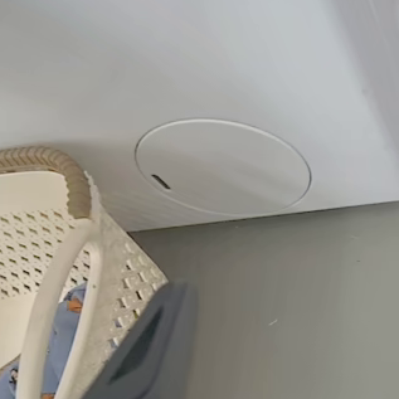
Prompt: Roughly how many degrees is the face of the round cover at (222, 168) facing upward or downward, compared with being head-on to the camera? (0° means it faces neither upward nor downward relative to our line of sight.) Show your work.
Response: Normal (right, down, forward): (-0.16, 0.88, -0.46)
Result: Down by 59 degrees.

